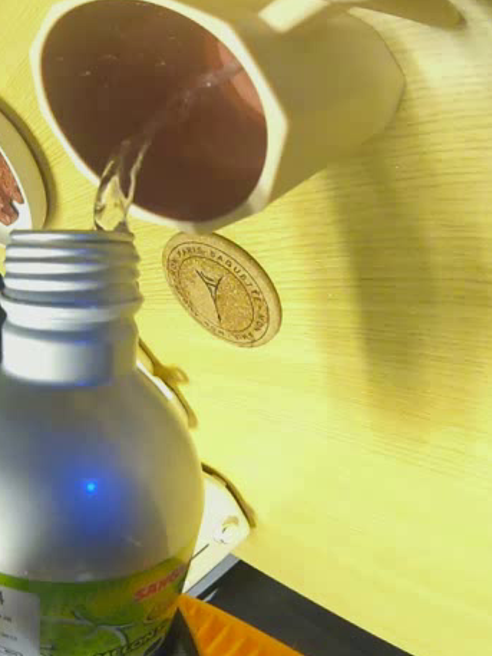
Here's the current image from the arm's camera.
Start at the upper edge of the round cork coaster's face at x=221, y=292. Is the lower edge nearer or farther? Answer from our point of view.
Farther
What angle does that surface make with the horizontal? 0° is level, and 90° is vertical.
6 deg
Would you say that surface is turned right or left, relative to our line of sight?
Left
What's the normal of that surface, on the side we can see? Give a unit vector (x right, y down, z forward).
x=-0.50, y=0.62, z=-0.60
